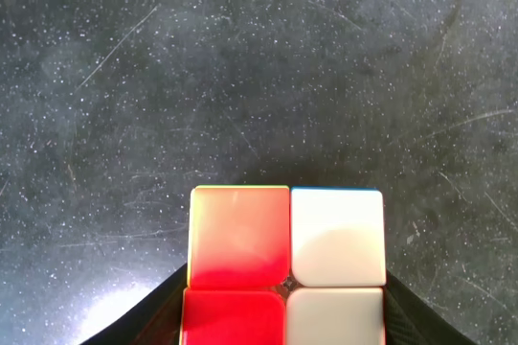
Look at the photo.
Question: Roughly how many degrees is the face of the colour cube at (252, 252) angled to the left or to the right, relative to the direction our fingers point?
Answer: 6 degrees to the right

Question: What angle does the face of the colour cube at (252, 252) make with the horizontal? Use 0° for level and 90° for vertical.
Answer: 2 degrees

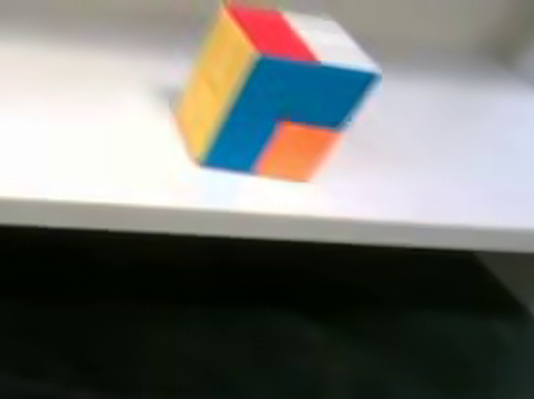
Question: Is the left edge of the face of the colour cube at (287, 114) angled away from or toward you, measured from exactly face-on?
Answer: toward me

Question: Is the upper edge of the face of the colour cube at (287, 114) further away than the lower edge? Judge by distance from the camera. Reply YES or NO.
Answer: NO

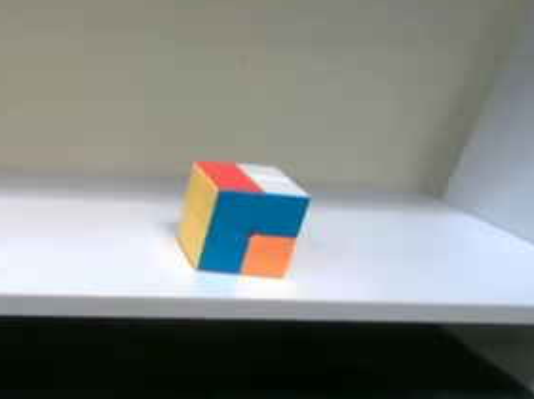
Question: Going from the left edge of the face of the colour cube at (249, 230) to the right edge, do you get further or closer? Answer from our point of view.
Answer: further

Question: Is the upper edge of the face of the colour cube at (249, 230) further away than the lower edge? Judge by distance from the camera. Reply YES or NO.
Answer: NO

